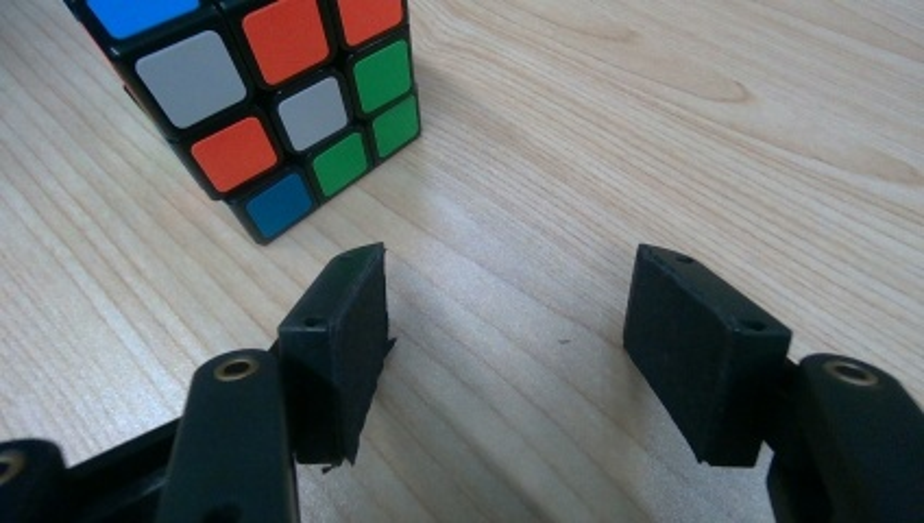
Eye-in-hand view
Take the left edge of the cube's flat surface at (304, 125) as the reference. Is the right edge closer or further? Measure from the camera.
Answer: further
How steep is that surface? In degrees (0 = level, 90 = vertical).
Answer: 85 degrees
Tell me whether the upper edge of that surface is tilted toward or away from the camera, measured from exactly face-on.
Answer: toward
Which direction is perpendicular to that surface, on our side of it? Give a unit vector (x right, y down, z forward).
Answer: [0.70, 0.56, -0.43]
